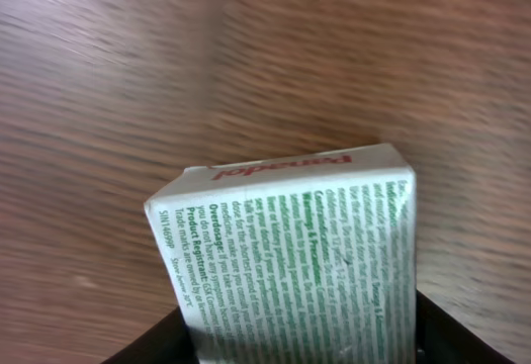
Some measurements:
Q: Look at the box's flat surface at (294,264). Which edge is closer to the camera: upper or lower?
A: upper
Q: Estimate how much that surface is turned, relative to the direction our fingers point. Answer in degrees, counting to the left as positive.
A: -2
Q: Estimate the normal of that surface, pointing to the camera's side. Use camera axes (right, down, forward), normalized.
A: (-0.12, 0.31, -0.94)
